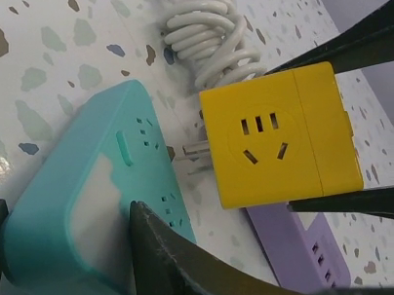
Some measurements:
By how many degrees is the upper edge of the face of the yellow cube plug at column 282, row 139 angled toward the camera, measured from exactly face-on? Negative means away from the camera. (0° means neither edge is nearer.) -7
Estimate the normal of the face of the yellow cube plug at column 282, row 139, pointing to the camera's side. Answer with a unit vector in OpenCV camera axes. x=-0.14, y=-0.09, z=-0.99
